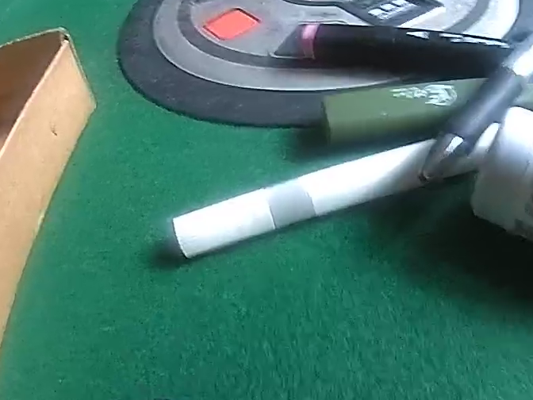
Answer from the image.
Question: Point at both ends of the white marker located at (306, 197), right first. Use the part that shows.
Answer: (437, 159) and (176, 240)

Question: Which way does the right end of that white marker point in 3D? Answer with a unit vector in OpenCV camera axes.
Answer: x=0.96, y=-0.30, z=-0.02

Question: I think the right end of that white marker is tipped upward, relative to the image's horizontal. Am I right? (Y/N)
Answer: Y

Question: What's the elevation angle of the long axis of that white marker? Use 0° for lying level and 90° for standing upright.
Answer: 1°

